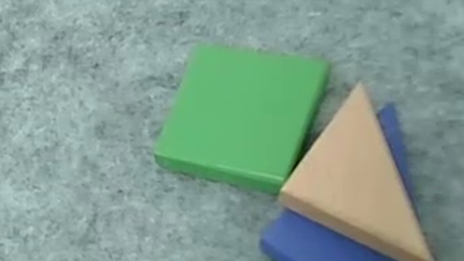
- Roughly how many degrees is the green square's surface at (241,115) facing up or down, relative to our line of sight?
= 31° up.
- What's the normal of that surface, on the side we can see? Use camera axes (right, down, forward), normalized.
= (-0.01, -0.50, -0.87)
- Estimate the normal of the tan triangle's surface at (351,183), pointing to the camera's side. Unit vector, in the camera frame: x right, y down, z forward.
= (-0.02, -0.52, -0.85)
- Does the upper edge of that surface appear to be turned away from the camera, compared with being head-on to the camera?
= Yes.
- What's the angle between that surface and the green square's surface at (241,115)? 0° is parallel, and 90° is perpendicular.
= 2°.
